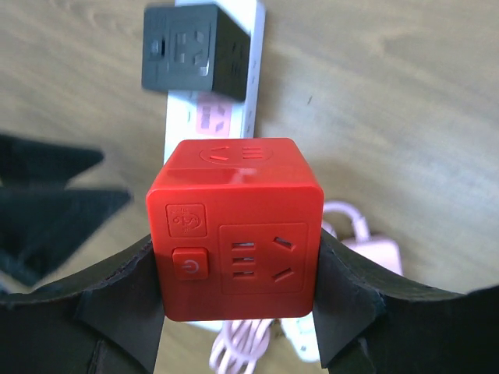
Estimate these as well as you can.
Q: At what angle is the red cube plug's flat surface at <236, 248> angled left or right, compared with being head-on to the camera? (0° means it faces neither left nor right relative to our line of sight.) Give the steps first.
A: Normal (right, down, forward): x=0.04, y=0.34, z=-0.94
Result: 0 degrees
